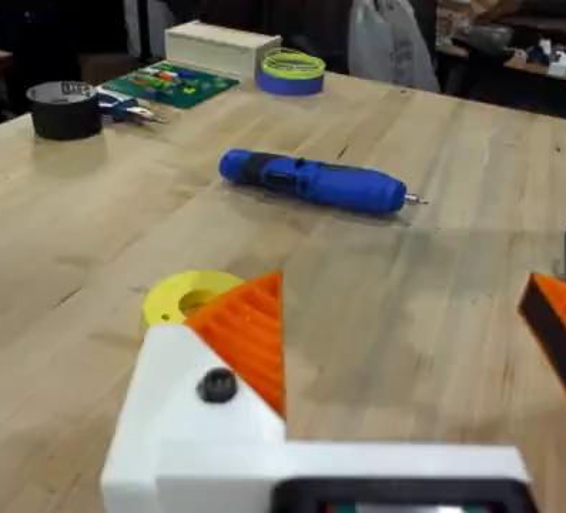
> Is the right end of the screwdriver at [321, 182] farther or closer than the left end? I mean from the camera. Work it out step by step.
Ends: right [425, 204]; left [220, 161]
Axis, left to right (right, down, forward): (0.94, 0.23, -0.24)
Result: Closer
